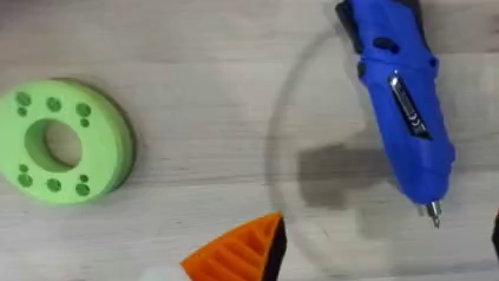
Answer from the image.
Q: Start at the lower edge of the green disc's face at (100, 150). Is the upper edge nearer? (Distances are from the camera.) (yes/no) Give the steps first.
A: Normal (right, down, forward): x=-0.22, y=0.12, z=-0.97
Result: Yes
